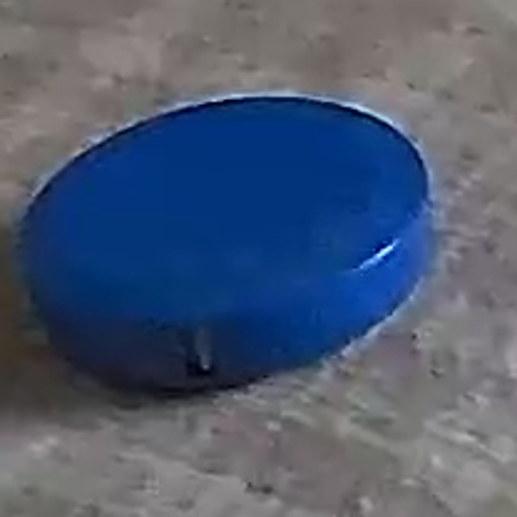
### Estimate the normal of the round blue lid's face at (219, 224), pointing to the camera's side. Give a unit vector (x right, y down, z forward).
x=-0.14, y=-0.71, z=-0.69

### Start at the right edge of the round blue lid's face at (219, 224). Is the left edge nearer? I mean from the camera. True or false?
false

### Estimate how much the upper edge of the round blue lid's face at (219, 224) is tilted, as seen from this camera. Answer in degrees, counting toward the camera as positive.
-47

